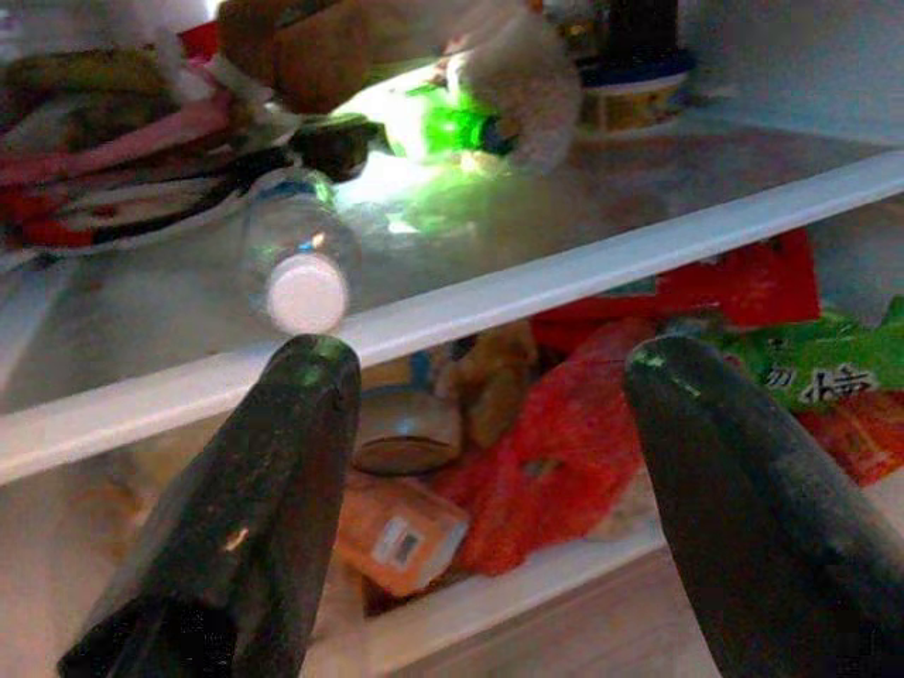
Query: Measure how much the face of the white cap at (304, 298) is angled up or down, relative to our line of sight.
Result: 15° down
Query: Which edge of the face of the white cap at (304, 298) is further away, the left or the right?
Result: Right
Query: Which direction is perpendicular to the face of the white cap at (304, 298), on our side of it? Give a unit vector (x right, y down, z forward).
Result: x=0.45, y=0.31, z=-0.84
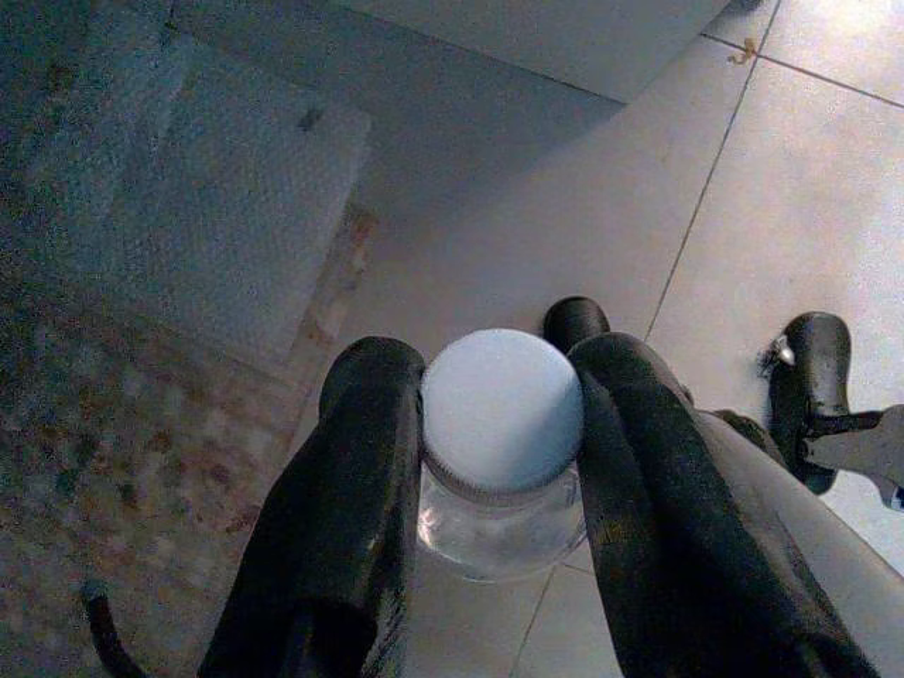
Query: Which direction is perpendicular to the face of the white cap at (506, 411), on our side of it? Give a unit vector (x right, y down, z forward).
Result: x=-0.08, y=-0.42, z=-0.90
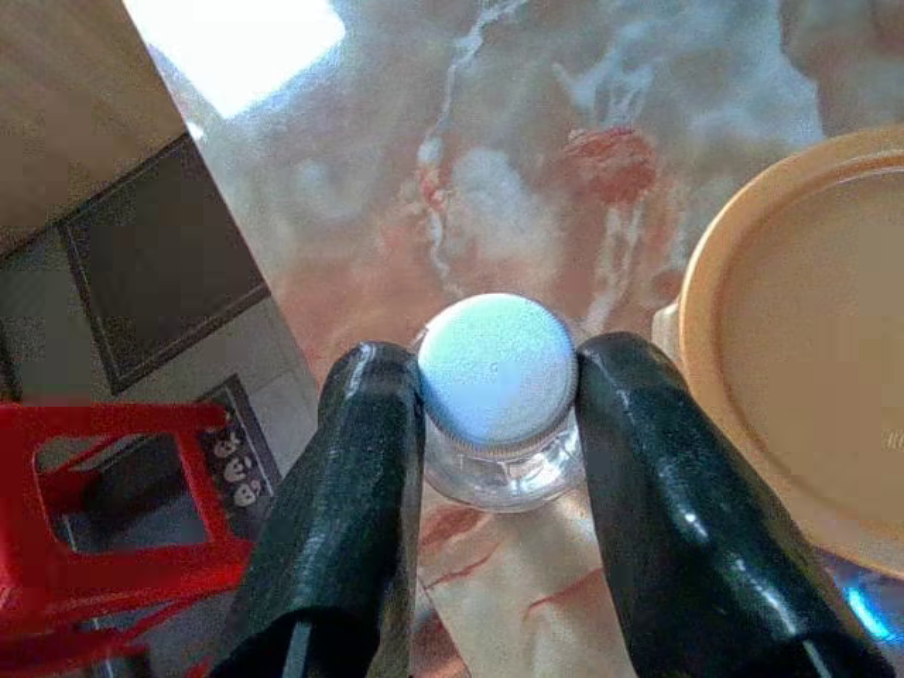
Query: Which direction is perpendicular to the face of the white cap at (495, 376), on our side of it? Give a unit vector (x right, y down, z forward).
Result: x=-0.04, y=-0.23, z=-0.97
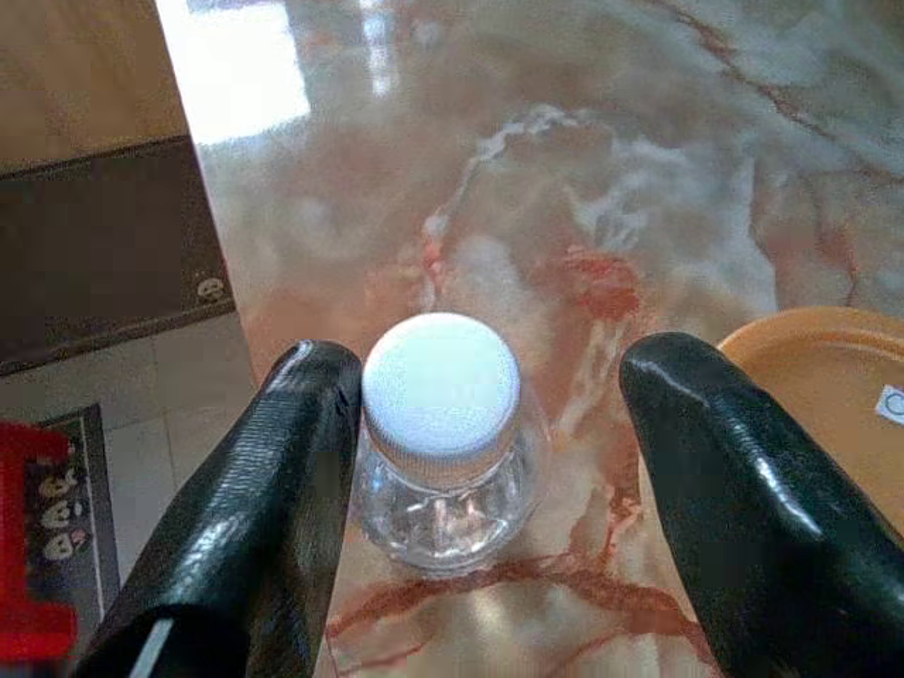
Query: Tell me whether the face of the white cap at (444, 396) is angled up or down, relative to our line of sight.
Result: Up
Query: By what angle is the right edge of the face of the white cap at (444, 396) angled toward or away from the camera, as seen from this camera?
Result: 3° away
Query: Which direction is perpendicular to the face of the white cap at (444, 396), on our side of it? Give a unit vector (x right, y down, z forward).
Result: x=0.07, y=-0.49, z=-0.87
